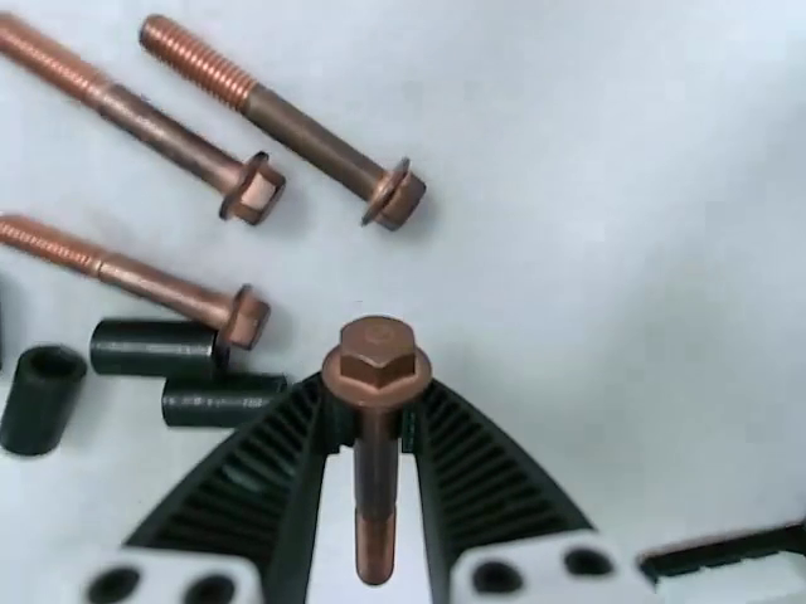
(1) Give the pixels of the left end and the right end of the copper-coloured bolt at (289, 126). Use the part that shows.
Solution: (142, 25) and (412, 211)
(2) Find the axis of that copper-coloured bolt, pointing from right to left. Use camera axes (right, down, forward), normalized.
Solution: (-0.83, -0.54, -0.14)
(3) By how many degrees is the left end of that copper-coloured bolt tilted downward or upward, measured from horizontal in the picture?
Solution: upward by 34°
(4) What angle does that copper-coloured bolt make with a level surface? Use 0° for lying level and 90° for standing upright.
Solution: 5°
